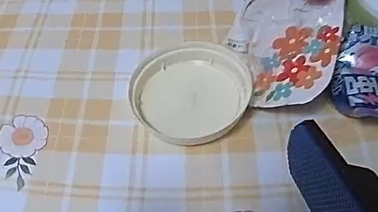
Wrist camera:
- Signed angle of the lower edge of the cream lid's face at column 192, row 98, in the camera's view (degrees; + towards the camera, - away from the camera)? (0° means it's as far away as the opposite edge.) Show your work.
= Normal (right, down, forward): (0.00, -0.60, -0.80)
Result: 38
